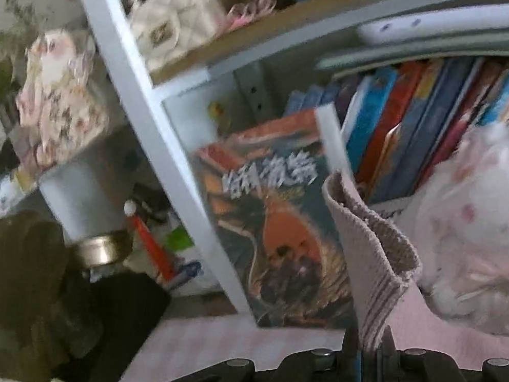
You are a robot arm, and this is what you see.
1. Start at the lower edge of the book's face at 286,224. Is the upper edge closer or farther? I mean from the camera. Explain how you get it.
Normal (right, down, forward): x=-0.61, y=0.28, z=-0.74
Result: Closer.
